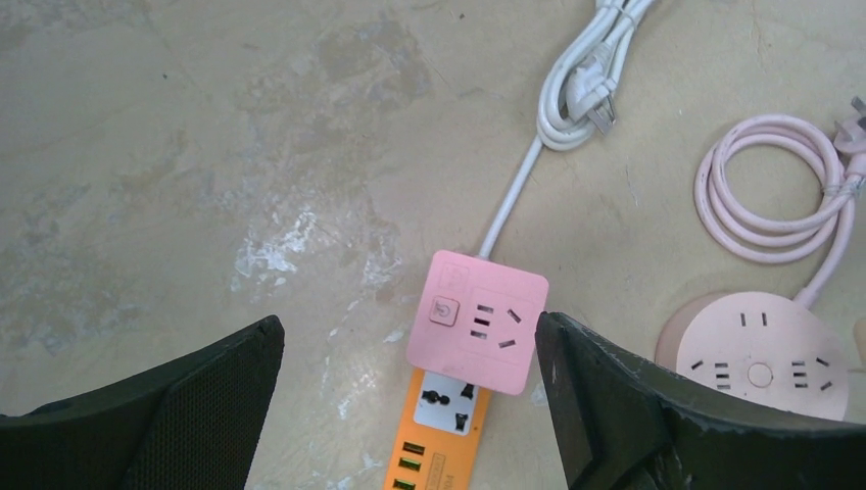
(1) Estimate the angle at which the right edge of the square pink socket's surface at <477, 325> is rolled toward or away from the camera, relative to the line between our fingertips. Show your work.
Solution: Normal (right, down, forward): [-0.06, -0.18, -0.98]
Line between the fingertips: [1.00, 0.01, 0.00]
Result: toward the camera by 3 deg
